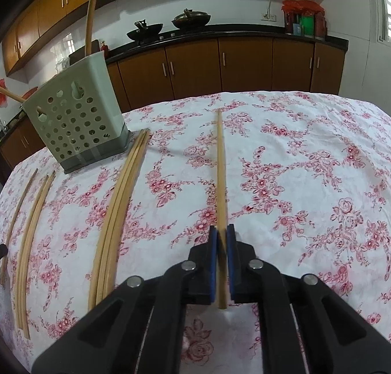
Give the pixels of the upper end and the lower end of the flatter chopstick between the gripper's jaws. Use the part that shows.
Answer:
[220, 109] and [223, 309]
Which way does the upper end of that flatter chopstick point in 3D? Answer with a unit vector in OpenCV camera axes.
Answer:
[0.09, -0.75, 0.66]
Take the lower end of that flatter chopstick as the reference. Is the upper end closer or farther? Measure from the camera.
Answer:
farther
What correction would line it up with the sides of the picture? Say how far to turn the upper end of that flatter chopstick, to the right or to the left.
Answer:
turn it right by 1 degree
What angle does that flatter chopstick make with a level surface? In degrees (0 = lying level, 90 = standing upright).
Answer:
1 degree
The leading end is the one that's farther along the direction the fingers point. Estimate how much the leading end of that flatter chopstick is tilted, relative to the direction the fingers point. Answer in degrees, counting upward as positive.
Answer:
34
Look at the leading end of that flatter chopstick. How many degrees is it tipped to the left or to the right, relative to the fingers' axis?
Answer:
left by 1 degree
